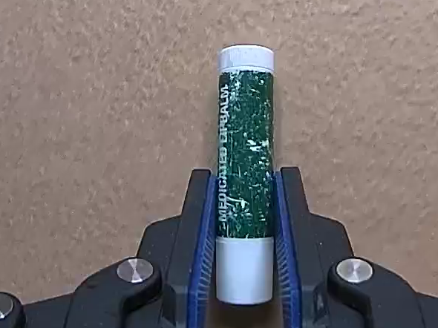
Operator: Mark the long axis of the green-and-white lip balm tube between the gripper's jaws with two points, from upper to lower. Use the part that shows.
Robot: column 247, row 45 and column 240, row 304
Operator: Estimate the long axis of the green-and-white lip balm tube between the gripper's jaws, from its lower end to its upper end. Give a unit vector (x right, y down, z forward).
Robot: [0.04, -0.99, 0.09]
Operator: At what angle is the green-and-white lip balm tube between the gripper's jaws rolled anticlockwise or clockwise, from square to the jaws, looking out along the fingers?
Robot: Clockwise by 2°.
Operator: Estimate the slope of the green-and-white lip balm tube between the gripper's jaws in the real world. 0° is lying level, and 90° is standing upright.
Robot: 3°.
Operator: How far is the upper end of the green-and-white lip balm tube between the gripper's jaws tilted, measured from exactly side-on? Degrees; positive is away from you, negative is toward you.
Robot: 4
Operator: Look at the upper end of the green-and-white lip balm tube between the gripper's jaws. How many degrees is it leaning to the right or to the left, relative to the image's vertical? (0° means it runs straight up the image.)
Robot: To the right by 2°.
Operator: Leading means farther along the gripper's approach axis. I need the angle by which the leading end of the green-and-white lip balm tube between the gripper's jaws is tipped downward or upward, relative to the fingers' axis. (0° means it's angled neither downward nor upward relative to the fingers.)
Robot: Upward by 57°.
